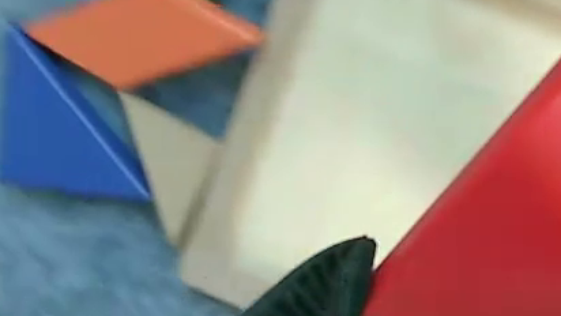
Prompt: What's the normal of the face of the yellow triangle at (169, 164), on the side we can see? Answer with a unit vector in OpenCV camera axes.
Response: [-0.29, 0.04, -0.96]

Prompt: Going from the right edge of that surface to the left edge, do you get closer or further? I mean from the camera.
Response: further

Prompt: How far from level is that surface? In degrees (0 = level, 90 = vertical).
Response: 1°

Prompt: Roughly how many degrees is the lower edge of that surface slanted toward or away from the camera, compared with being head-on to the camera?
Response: 3° away from the camera

